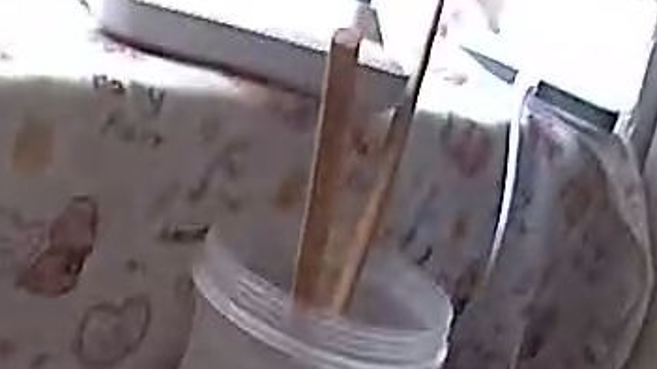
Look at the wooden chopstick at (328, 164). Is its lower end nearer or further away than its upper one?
further away
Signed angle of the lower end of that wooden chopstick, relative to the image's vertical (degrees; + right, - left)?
-9
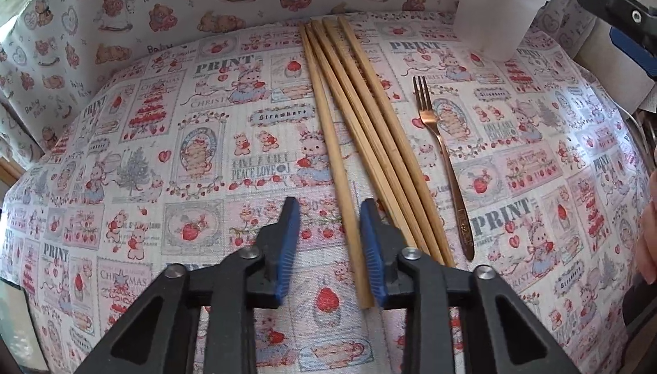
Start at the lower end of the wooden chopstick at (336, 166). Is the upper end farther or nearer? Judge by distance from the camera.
farther
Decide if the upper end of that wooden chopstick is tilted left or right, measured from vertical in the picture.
left
